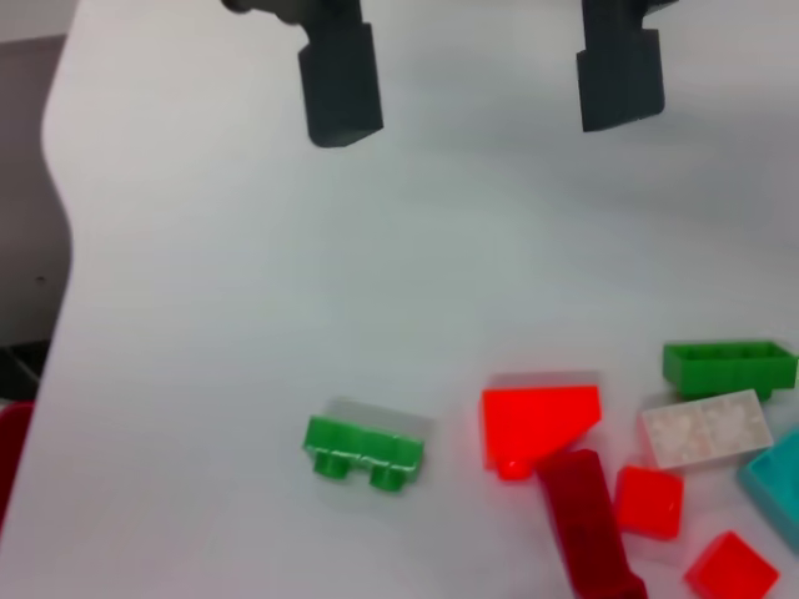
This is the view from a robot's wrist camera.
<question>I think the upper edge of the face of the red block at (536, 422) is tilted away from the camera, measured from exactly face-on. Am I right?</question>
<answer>yes</answer>
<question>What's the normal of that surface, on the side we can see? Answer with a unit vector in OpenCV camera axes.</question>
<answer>[-0.01, -0.35, -0.94]</answer>
